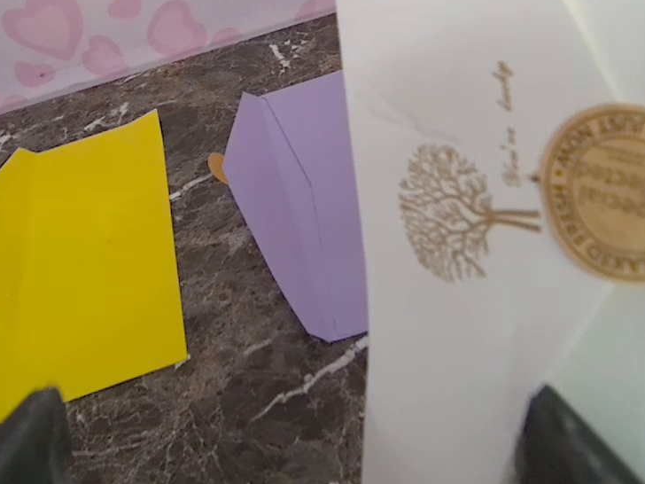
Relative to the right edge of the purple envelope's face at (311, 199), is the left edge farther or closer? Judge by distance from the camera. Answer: Farther.
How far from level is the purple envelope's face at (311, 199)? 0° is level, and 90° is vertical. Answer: 1°.
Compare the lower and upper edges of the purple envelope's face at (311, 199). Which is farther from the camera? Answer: The upper edge.
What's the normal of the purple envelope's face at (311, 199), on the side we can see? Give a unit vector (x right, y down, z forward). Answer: x=-0.13, y=-0.58, z=-0.80
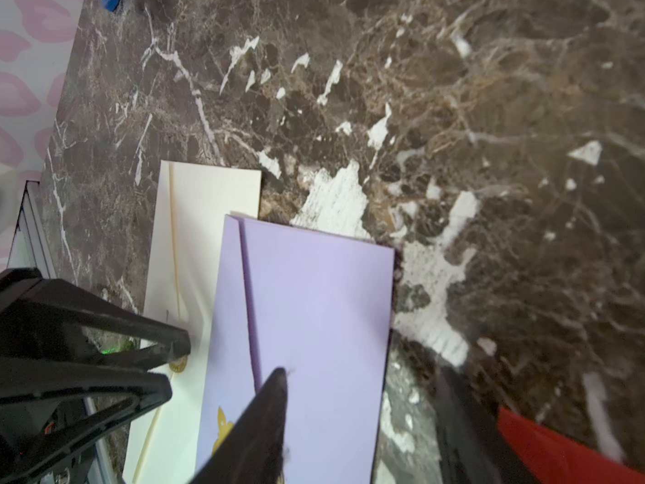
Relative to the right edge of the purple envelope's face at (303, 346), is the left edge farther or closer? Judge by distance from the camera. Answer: Farther.
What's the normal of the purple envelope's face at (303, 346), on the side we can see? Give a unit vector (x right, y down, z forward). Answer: x=-0.64, y=0.01, z=-0.77
